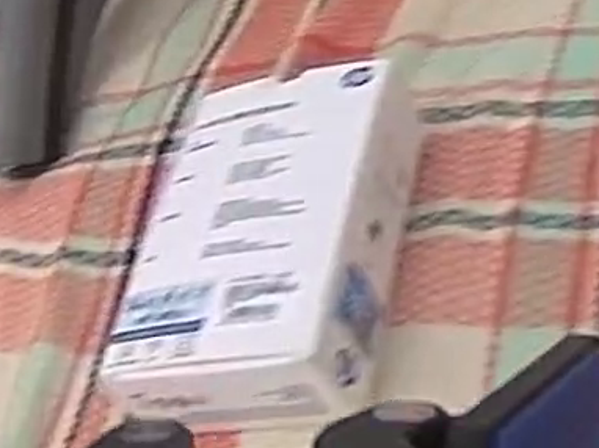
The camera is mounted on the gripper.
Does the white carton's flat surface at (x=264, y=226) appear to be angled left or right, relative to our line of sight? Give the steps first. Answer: Normal (right, down, forward): [-0.43, -0.65, -0.62]
Result: Left
